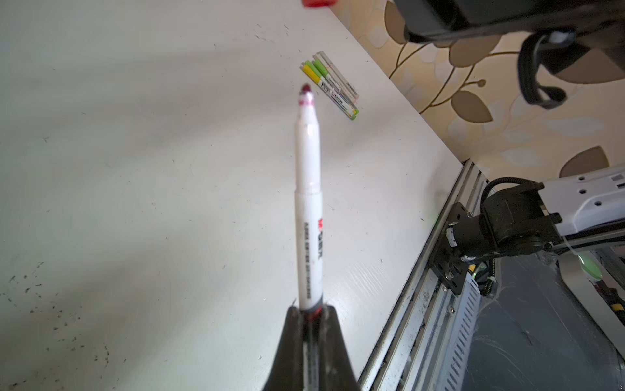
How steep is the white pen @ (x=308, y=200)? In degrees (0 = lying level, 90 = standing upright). 38 degrees
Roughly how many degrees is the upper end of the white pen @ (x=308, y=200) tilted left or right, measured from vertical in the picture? 1 degree left
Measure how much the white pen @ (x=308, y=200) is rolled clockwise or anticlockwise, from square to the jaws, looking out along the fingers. 1 degree anticlockwise
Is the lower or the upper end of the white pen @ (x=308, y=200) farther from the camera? lower
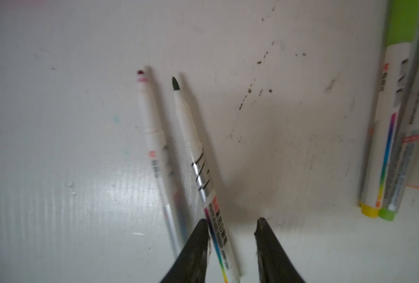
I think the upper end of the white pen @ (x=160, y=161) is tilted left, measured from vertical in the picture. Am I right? yes
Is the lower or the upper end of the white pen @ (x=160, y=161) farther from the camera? lower
